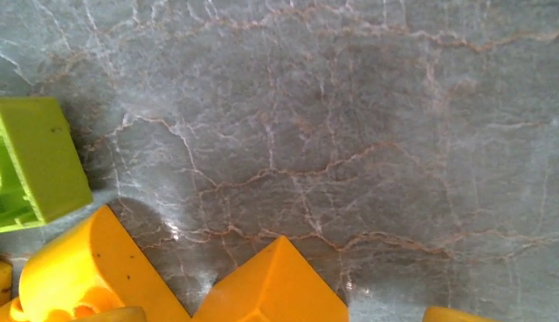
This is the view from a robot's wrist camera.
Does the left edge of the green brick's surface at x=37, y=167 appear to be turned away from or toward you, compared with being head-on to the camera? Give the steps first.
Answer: Normal (right, down, forward): x=0.96, y=-0.19, z=-0.20
Result: toward
